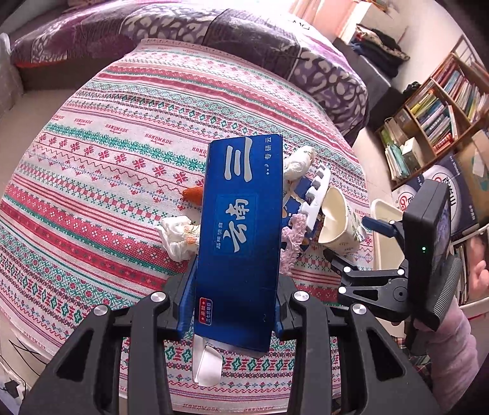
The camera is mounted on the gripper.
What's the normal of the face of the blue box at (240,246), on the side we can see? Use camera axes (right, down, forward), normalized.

(-0.27, -0.14, -0.95)

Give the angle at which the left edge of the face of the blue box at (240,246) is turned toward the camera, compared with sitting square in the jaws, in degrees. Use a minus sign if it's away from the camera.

-20

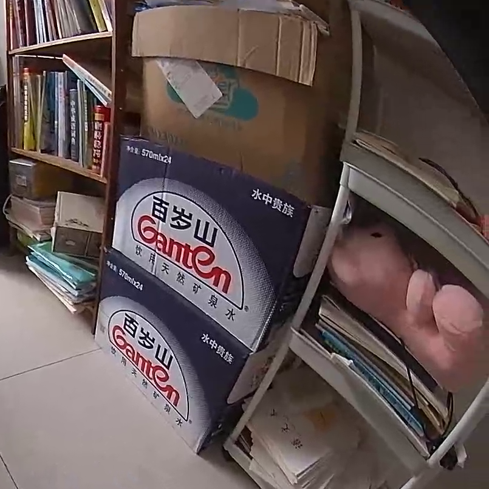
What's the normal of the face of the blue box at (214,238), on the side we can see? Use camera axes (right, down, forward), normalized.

(-0.53, 0.09, -0.84)

